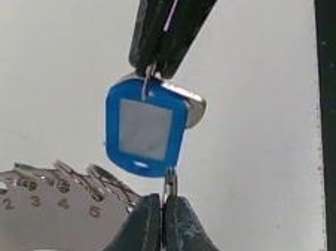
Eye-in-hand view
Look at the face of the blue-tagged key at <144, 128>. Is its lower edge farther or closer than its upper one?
farther
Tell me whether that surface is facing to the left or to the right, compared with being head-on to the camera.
to the left
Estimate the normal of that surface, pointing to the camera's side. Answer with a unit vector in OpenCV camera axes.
x=-0.22, y=0.68, z=-0.70
